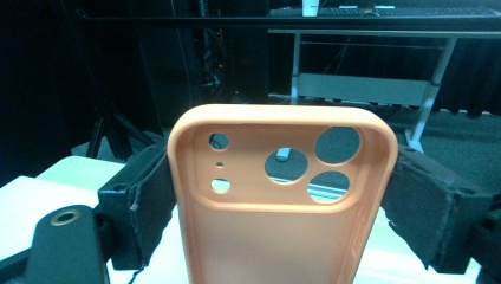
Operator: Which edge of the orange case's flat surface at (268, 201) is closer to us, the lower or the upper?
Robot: The upper edge
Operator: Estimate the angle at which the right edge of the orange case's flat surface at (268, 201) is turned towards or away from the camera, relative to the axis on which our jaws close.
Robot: 2 degrees towards the camera
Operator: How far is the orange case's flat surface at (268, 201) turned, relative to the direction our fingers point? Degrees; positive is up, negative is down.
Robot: -3
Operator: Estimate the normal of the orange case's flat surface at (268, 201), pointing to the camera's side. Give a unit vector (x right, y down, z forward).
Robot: (-0.04, 0.36, -0.93)
